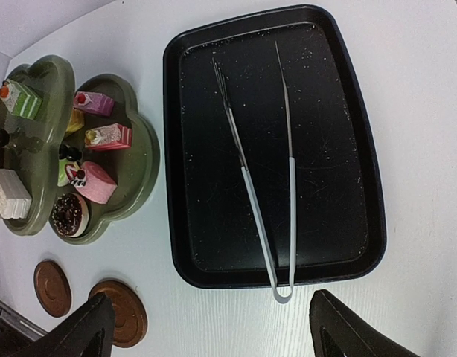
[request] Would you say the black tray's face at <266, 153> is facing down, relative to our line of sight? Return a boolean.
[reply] False
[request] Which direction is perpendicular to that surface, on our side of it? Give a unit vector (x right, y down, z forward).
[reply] x=-0.26, y=-0.12, z=-0.96
